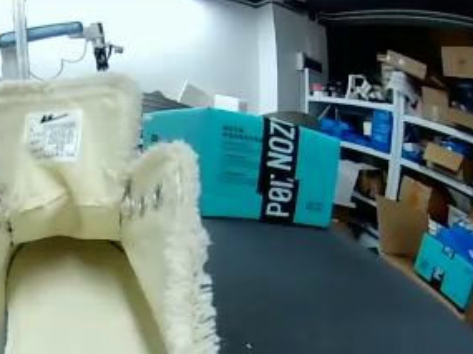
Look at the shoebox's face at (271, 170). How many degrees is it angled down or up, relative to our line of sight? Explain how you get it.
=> Normal (right, down, forward): [0.45, 0.16, -0.88]
Result: 11° down
